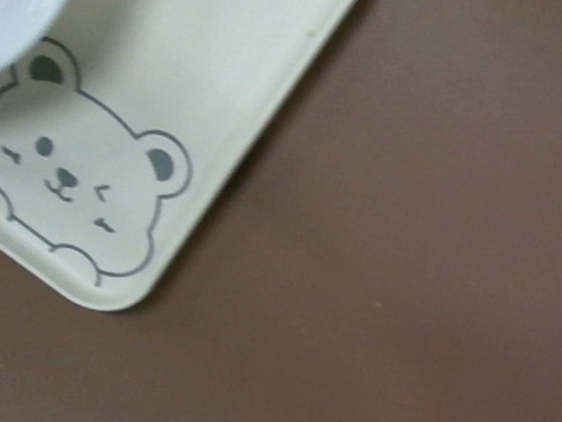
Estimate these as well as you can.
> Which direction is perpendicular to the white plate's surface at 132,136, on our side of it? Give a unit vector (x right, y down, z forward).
x=-0.34, y=0.03, z=-0.94
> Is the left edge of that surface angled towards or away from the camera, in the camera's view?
away from the camera
